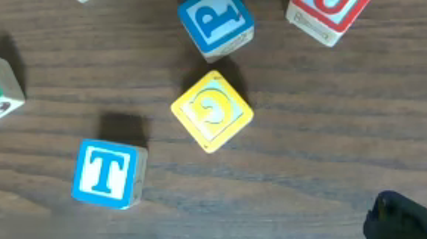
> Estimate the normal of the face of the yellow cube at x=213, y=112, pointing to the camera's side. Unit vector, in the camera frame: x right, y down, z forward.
[-0.06, -0.05, -1.00]
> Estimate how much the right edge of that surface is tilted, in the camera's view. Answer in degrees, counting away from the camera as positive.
-3
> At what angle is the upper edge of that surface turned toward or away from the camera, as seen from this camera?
away from the camera by 4°
